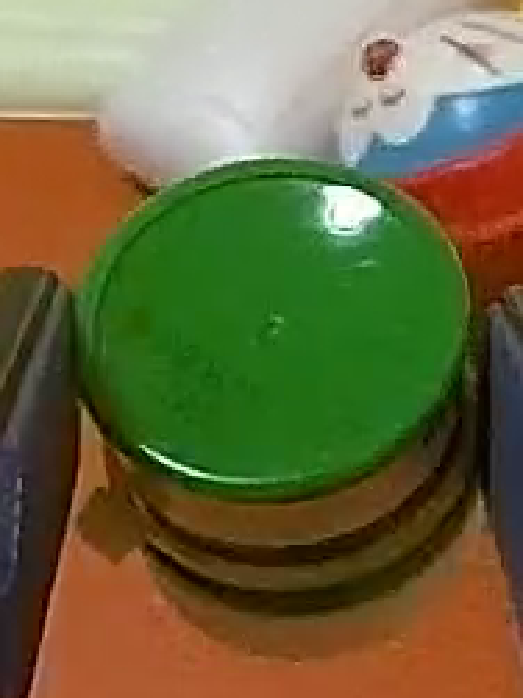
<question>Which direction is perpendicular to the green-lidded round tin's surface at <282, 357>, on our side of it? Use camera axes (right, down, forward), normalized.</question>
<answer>(-0.13, -0.57, -0.81)</answer>
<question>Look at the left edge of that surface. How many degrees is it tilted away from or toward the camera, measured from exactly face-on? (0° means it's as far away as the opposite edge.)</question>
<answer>away from the camera by 8°</answer>
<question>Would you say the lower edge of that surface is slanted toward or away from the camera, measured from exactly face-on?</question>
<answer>toward the camera</answer>
